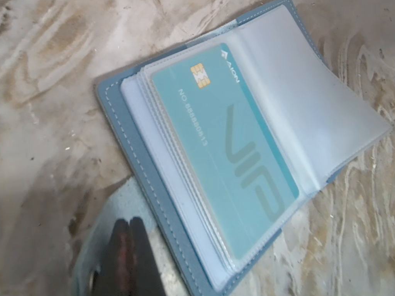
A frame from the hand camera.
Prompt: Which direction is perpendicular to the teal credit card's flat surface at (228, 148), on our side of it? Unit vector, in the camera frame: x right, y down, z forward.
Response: x=0.57, y=-0.09, z=-0.82

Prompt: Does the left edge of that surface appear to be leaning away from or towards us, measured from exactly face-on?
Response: Towards

